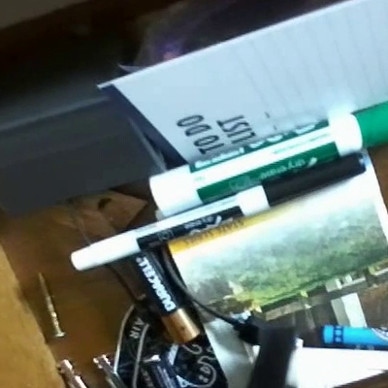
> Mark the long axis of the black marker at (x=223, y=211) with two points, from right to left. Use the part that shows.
(x=365, y=162) and (x=71, y=262)
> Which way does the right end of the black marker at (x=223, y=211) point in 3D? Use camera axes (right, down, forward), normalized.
[0.93, -0.33, -0.14]
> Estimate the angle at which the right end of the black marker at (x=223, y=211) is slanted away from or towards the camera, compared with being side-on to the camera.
7 degrees towards the camera
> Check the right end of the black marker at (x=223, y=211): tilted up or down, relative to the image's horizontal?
up
